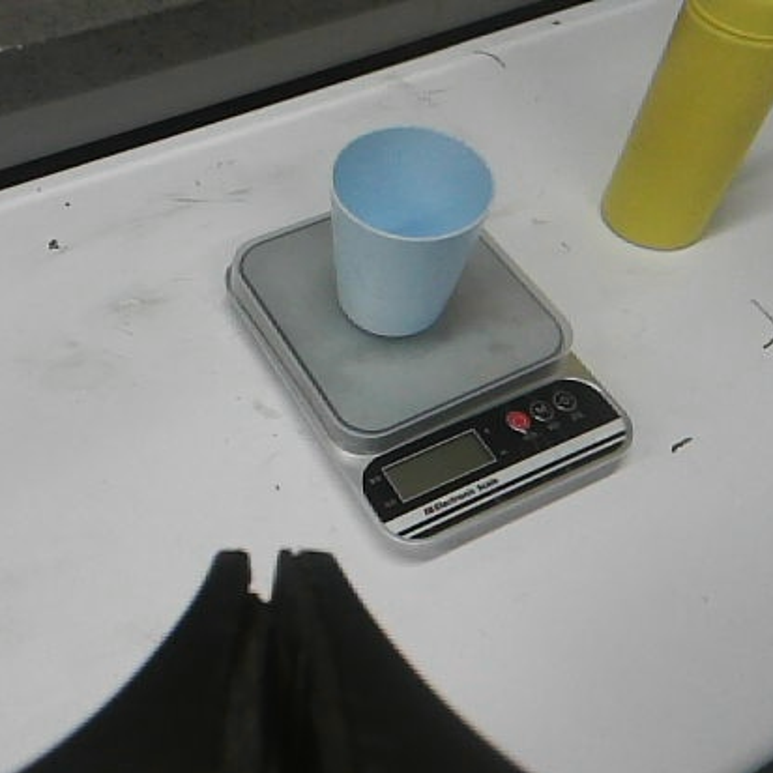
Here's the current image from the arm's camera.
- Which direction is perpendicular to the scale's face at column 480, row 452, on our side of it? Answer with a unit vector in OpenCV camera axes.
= [0.18, -0.52, -0.84]
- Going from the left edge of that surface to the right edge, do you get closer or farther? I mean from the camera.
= Farther
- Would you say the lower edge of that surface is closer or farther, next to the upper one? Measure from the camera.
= Closer
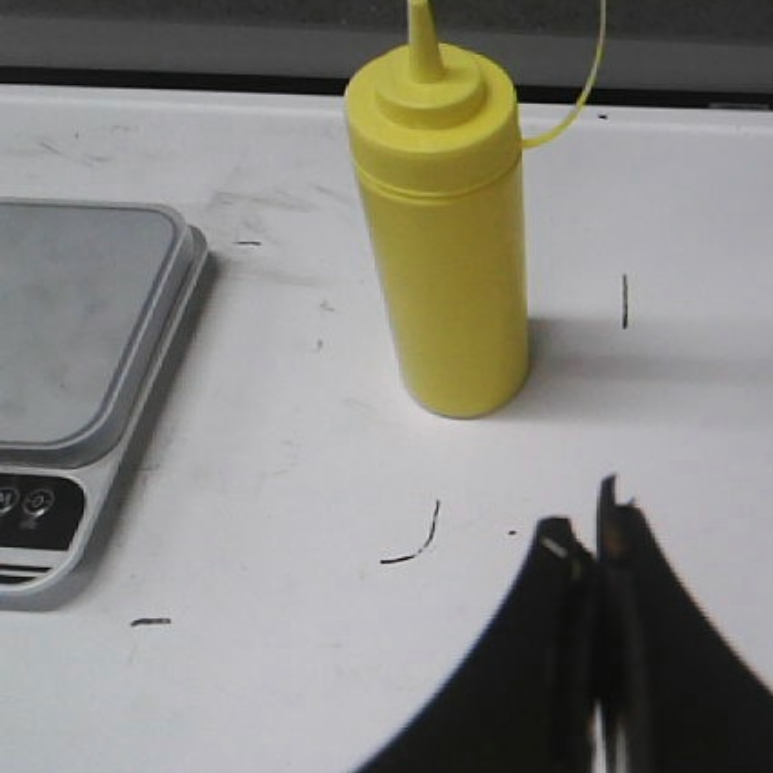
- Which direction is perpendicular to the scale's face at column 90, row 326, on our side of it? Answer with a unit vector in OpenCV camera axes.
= [-0.12, -0.57, -0.81]
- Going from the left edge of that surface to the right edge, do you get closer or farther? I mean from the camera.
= Closer
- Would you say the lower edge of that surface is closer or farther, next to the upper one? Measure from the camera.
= Closer
